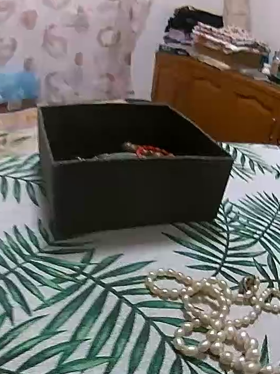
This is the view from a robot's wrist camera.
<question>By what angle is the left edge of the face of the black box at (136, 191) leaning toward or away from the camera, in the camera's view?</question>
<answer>22 deg toward the camera.</answer>
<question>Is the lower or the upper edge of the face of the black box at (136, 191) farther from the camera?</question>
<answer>The lower edge.</answer>
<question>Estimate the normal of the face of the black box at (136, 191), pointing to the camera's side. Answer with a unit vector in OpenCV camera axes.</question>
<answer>(0.32, 0.52, -0.79)</answer>
